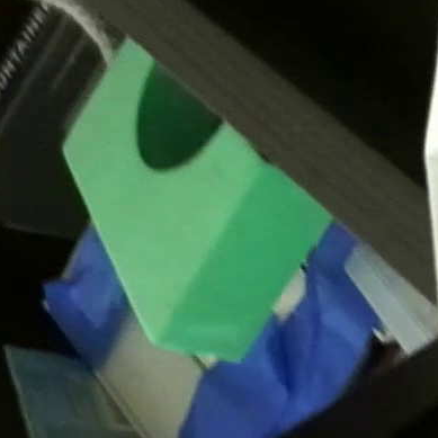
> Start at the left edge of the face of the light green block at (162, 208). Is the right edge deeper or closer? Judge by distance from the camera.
Closer.
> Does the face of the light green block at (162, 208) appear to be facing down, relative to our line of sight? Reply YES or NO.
NO
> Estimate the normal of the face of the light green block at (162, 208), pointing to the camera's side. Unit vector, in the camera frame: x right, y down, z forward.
x=-0.81, y=-0.28, z=-0.52
